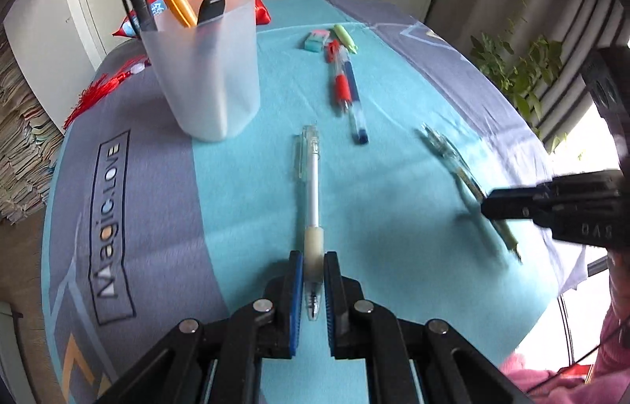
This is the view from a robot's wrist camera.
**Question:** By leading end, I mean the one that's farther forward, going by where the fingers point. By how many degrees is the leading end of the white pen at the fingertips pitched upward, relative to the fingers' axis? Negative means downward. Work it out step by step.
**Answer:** Ends: upper (311, 125); lower (314, 320)
Axis, lower to upper (right, down, forward): x=-0.02, y=-0.87, z=0.48
Fingers: x=-0.01, y=-0.28, z=0.96
Result: 45

